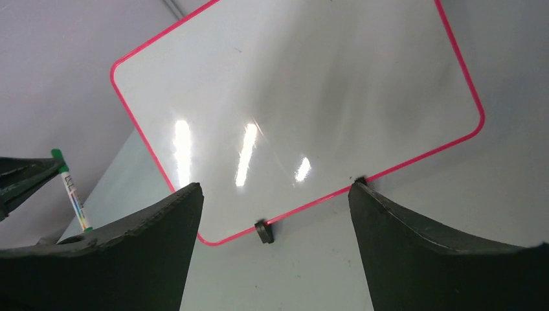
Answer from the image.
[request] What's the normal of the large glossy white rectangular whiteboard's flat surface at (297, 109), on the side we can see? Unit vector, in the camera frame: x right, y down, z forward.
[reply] (-0.13, 0.21, -0.97)
